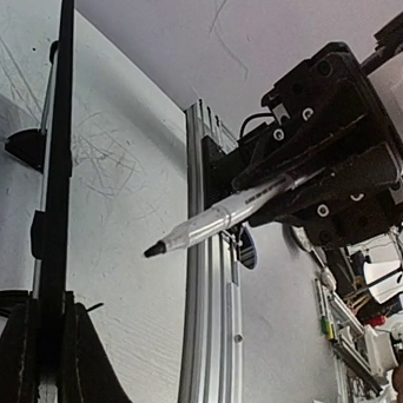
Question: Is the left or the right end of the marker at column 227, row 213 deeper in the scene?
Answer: right

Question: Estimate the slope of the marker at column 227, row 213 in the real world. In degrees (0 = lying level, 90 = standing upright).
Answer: 27 degrees

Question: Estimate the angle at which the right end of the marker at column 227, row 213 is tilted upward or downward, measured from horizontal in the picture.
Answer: up by 28 degrees

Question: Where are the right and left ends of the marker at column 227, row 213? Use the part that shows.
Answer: column 308, row 167 and column 144, row 254

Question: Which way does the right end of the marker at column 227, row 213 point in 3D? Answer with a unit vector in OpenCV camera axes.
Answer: x=0.71, y=-0.32, z=0.63

